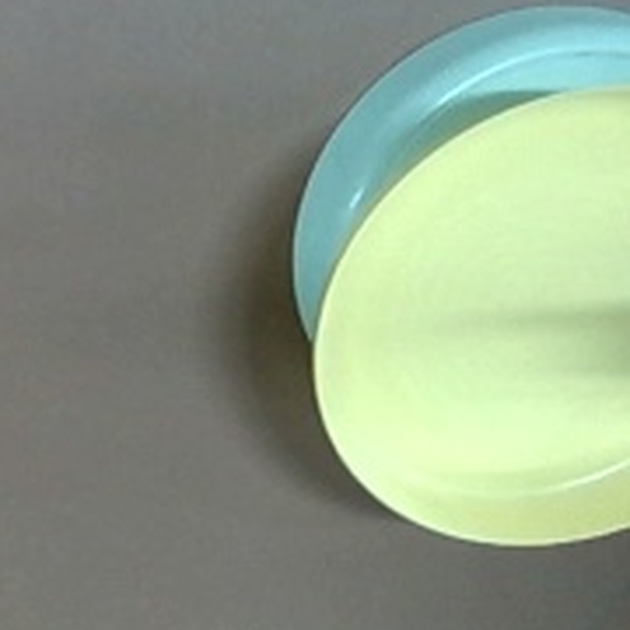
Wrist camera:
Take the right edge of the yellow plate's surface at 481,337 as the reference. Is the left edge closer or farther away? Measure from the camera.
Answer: Closer
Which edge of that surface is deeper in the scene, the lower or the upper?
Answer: The lower edge
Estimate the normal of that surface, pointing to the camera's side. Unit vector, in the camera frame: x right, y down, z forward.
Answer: x=0.38, y=0.34, z=-0.86
